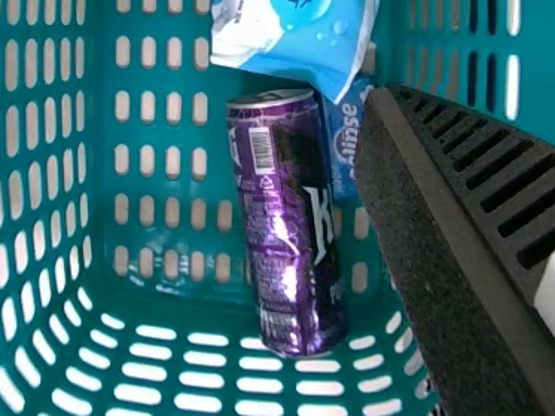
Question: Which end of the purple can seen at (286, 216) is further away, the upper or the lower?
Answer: lower

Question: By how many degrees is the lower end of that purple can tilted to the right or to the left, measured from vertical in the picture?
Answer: 7° right

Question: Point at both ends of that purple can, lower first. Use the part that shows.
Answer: (303, 356) and (270, 92)

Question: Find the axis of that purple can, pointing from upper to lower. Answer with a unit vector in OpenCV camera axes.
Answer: x=0.11, y=0.95, z=0.31

